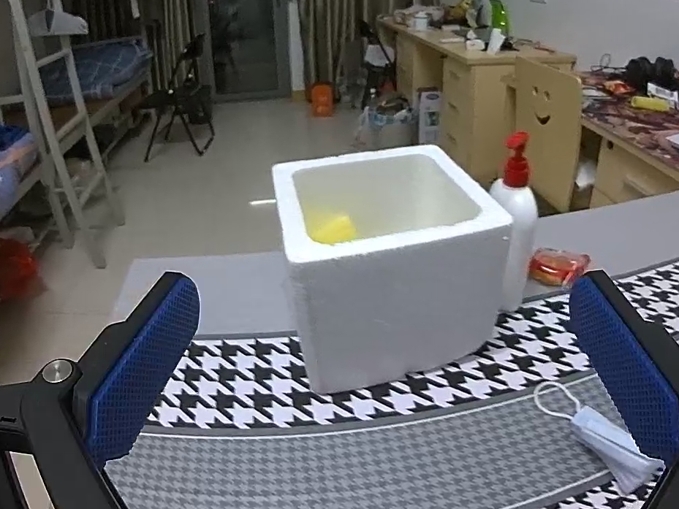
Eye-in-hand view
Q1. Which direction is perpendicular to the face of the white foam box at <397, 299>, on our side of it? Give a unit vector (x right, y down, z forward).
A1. (0.21, 0.58, -0.79)

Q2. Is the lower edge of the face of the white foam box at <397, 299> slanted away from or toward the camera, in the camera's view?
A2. away

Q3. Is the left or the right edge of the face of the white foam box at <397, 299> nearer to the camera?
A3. left

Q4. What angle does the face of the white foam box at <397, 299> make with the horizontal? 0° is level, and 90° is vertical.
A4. 89°

